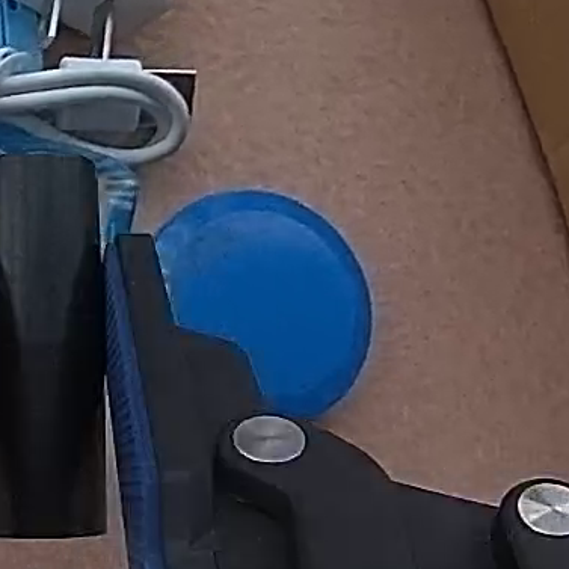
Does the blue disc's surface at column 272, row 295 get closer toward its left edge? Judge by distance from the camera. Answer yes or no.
yes
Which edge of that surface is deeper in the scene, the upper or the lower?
upper
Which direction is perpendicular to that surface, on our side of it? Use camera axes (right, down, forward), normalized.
[0.38, -0.29, -0.88]
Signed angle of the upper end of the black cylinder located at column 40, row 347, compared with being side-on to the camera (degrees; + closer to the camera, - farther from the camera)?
-4
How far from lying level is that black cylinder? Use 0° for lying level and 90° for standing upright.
9°
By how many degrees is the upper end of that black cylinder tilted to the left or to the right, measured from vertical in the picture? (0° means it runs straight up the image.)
left by 1°
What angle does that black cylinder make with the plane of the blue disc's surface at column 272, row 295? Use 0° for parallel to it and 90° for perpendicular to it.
9°
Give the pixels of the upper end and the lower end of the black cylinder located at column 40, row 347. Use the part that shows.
column 36, row 154 and column 44, row 538
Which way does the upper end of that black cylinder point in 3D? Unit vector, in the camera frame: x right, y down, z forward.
[-0.09, -0.99, 0.11]
